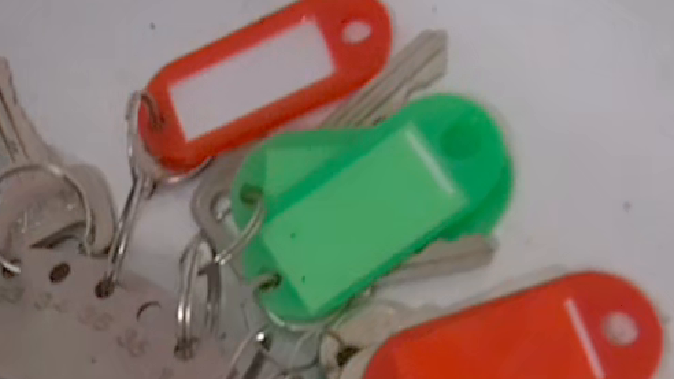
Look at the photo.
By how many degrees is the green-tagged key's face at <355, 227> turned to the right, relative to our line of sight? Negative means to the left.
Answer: -1
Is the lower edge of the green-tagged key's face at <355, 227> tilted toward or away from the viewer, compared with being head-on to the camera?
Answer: toward
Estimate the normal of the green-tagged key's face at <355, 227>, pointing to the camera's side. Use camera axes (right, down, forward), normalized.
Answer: x=-0.04, y=-0.42, z=-0.91
